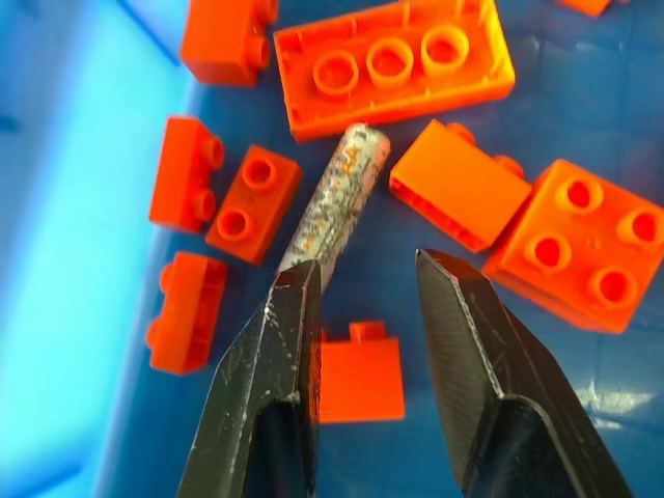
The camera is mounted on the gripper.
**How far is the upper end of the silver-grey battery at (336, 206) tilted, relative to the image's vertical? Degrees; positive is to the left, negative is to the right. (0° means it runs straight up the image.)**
-27

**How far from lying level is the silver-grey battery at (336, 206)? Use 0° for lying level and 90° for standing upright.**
7°

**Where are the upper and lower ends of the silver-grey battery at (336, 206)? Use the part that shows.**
(375, 129) and (298, 280)

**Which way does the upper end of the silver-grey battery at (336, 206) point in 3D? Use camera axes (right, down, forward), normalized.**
[0.45, -0.89, -0.05]

